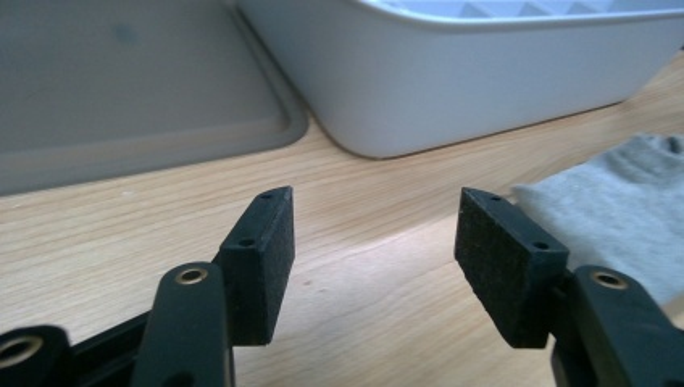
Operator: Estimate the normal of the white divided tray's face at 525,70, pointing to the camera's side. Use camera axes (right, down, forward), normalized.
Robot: [0.44, 0.75, -0.49]
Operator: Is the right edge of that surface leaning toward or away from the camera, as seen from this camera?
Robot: Away from the camera.
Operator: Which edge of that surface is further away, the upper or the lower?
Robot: The lower edge.
